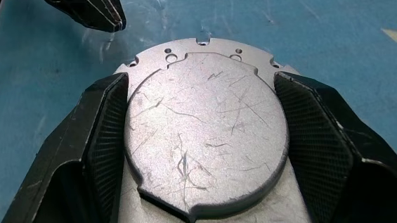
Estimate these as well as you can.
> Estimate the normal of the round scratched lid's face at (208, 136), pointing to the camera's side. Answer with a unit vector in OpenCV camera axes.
(0.02, -0.56, -0.83)
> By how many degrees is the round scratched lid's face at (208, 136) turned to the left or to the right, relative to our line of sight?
right by 3°
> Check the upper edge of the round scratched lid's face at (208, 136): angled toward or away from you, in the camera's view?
away
